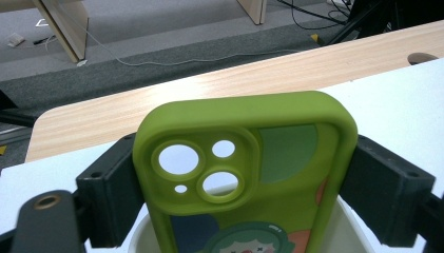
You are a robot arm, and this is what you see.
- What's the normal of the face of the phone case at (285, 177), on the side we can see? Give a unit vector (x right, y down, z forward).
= (0.14, 0.51, -0.85)
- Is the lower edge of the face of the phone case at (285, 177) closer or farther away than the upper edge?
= farther away
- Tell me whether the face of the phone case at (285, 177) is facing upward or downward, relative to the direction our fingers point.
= downward
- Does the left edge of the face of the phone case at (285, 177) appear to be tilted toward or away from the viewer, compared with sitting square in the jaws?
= toward the viewer
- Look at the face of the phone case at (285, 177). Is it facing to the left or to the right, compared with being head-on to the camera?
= to the right
